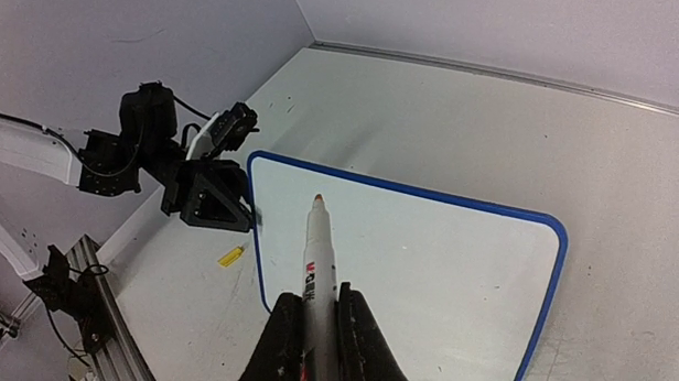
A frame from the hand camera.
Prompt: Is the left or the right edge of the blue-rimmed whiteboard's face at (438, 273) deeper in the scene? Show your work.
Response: Normal (right, down, forward): [-0.63, 0.31, -0.71]
Result: left

